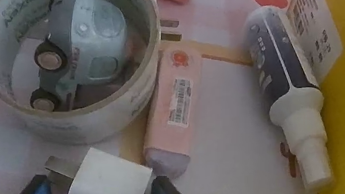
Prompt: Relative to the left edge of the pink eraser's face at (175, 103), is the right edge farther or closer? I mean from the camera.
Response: Farther

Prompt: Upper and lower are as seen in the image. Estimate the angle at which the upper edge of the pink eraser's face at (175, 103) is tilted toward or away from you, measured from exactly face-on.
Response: Away by 32°

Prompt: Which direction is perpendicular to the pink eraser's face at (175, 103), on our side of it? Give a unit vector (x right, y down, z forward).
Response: [0.20, -0.54, -0.82]

